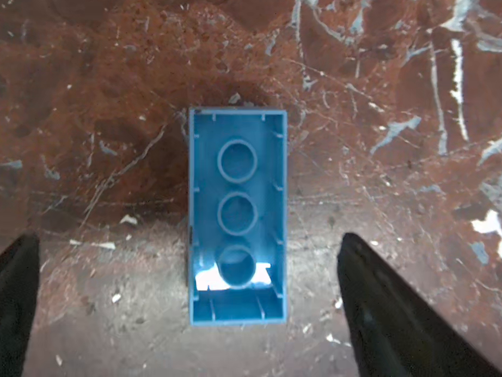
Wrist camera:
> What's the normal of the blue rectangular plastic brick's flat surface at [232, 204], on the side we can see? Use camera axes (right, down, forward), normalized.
(0.24, 0.31, -0.92)
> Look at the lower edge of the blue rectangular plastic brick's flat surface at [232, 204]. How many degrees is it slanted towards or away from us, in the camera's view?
21° away
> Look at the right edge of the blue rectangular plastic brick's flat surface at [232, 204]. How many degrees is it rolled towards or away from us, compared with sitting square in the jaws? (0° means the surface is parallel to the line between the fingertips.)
4° away
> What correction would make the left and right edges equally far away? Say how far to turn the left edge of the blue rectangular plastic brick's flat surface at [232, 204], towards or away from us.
turn it 12° away from us
